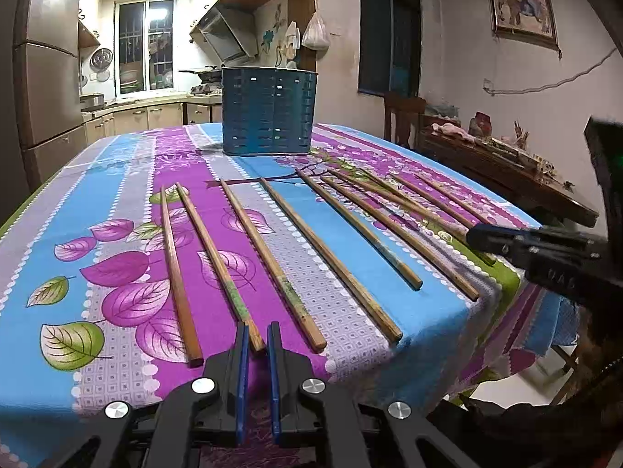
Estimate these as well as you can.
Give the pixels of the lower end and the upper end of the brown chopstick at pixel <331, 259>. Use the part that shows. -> <397, 341> and <259, 179>
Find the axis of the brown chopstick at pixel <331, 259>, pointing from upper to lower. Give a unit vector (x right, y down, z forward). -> (0.43, 0.48, -0.76)
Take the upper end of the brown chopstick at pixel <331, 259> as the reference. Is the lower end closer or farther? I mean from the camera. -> closer
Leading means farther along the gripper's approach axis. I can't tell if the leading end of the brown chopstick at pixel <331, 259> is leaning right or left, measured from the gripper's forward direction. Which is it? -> left
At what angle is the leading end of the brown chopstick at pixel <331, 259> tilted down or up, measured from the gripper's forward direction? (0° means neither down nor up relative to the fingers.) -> up by 19 deg
